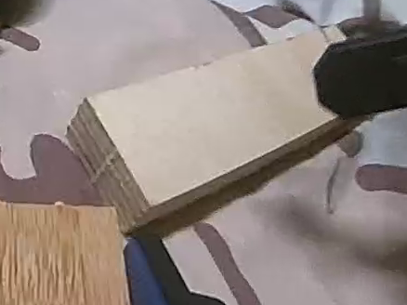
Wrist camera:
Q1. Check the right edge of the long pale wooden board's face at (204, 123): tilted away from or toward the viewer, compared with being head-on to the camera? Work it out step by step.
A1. Normal (right, down, forward): [0.51, -0.49, -0.71]
Result: Away.

